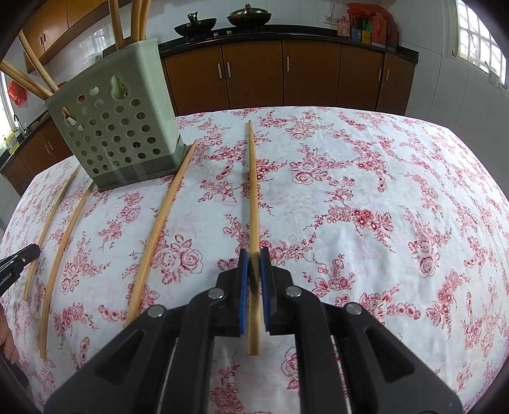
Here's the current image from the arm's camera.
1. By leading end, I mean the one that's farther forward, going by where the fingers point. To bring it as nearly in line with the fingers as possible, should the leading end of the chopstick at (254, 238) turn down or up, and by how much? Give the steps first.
Ends: upper (252, 119); lower (256, 354)
Axis, lower to upper (right, down, forward): x=-0.02, y=-0.77, z=0.64
Fingers: x=-0.01, y=-0.25, z=0.97
Result: Turn it 35 deg down.
